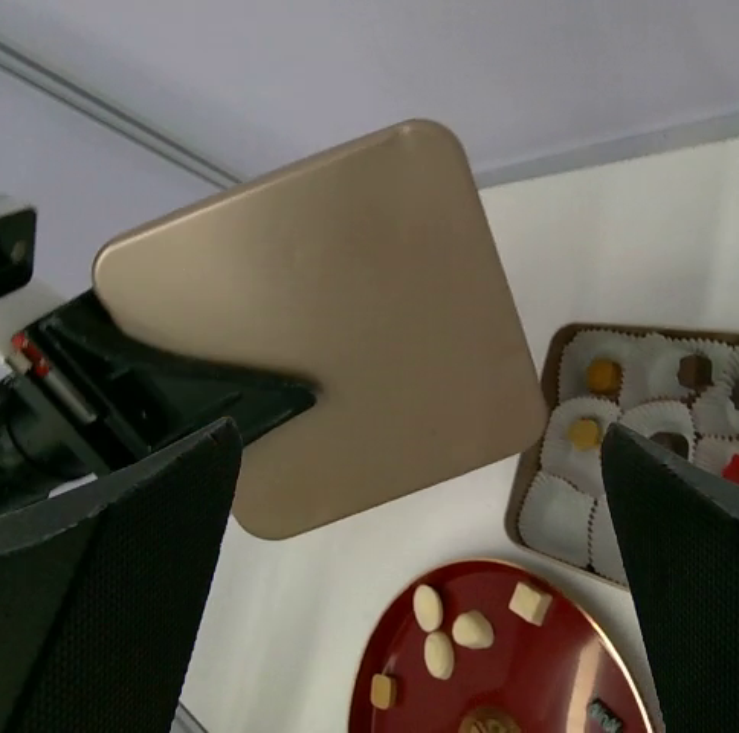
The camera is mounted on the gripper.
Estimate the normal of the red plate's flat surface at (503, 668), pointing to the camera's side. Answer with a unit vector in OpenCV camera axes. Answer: x=-0.73, y=-0.27, z=-0.63
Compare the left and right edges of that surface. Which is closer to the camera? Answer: the right edge
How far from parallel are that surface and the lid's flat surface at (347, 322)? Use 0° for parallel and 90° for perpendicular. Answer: 61°
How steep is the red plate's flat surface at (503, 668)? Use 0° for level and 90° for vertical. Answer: 2°
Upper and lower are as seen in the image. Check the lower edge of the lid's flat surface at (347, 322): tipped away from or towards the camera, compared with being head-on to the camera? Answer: away from the camera
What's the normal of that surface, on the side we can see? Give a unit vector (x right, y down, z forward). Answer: x=0.00, y=0.37, z=-0.93
